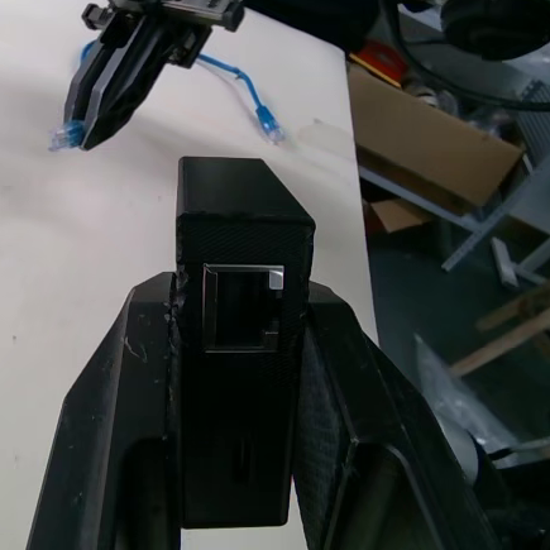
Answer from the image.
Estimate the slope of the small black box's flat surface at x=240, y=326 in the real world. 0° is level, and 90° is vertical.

54°

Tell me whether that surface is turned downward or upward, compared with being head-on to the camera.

down

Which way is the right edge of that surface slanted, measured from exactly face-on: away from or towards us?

away

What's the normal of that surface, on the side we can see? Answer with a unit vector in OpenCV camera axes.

(0.21, 0.17, -0.96)

